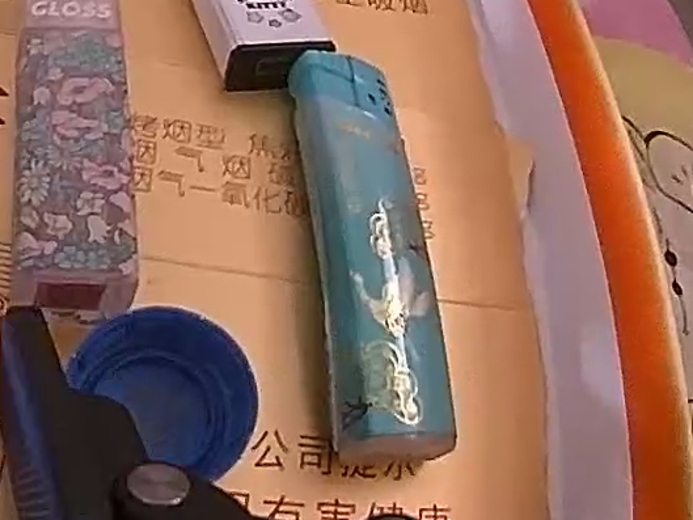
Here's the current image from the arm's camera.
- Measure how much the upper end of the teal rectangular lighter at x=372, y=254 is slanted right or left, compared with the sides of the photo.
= 8° left
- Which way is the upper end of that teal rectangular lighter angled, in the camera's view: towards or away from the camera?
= away
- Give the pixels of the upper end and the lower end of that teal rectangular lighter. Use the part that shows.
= x=332, y=46 and x=390, y=464
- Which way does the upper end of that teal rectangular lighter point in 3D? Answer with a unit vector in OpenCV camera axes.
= x=-0.13, y=-0.89, z=0.44
